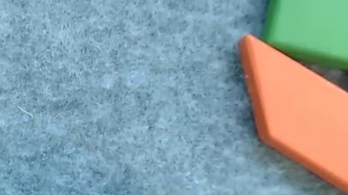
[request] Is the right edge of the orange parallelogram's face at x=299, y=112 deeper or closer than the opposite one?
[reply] deeper
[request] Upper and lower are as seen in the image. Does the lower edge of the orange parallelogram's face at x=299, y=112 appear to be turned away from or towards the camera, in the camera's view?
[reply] towards the camera
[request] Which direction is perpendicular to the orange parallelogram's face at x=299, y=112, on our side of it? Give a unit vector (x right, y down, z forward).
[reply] x=0.10, y=-0.19, z=-0.98
